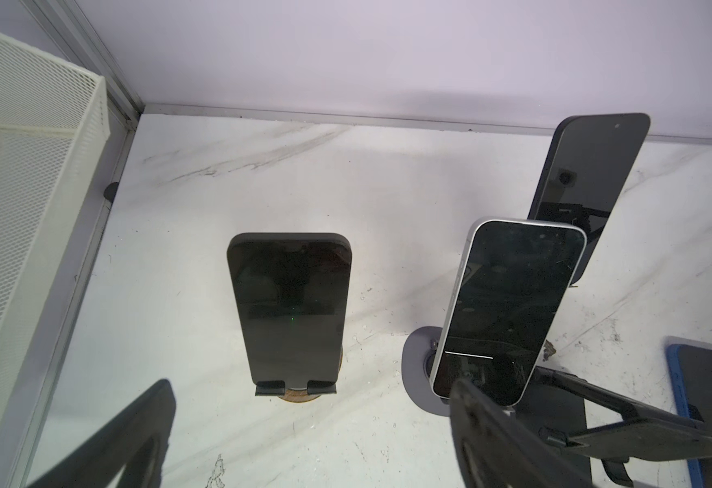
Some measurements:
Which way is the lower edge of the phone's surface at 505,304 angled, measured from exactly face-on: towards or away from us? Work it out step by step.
Normal (right, down, forward): x=0.02, y=0.37, z=-0.93
Result: Away
